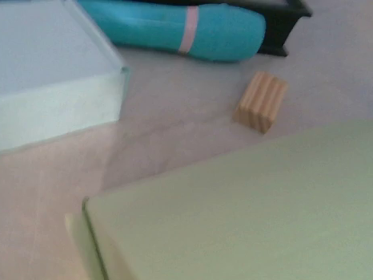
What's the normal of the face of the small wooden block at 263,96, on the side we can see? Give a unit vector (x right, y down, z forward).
[0.28, -0.69, -0.66]
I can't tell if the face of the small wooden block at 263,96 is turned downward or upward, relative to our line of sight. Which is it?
upward
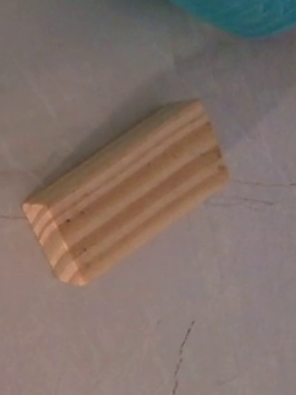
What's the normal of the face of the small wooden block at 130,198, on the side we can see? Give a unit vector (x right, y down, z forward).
[0.65, 0.03, -0.76]
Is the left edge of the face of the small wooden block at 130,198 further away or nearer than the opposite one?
nearer
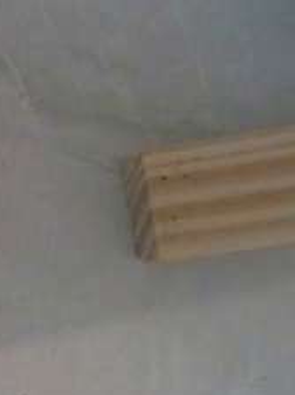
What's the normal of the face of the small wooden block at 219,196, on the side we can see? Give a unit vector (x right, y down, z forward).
[0.33, -0.06, -0.94]
